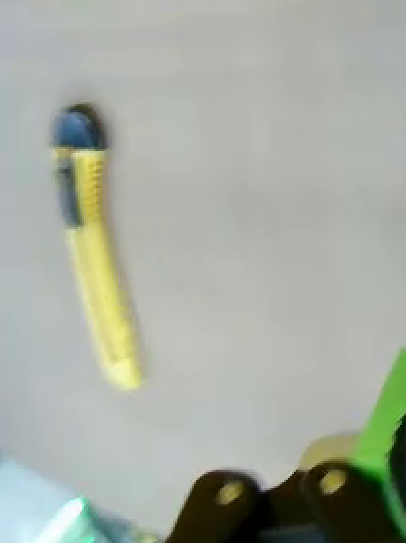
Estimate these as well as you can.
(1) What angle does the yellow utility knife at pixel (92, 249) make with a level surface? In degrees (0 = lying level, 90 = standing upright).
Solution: 2 degrees.
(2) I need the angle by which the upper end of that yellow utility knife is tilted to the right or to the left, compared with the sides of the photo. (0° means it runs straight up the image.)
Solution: 12 degrees to the left.
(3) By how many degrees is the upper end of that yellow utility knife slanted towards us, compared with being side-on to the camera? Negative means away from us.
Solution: 23
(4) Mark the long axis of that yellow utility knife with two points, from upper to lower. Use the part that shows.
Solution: (68, 106) and (129, 389)
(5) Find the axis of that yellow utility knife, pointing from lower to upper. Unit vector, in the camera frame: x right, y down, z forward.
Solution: [-0.15, -0.89, -0.42]
